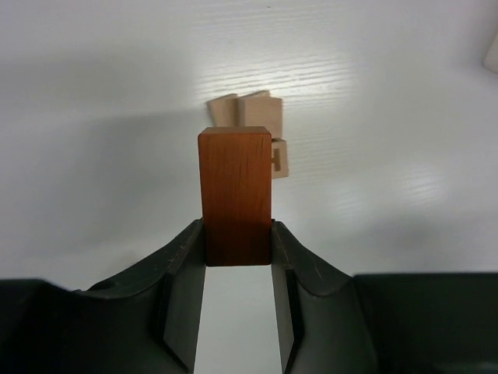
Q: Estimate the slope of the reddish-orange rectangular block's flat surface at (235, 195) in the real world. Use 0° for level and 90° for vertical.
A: 11 degrees
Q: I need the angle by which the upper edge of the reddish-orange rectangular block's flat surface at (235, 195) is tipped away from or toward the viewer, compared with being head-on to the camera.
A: 18 degrees toward the viewer
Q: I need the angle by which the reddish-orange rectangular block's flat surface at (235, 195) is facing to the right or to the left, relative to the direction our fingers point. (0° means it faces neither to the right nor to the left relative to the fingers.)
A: 1 degree to the right
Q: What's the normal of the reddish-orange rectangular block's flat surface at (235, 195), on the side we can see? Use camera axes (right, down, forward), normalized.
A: x=0.02, y=0.28, z=-0.96
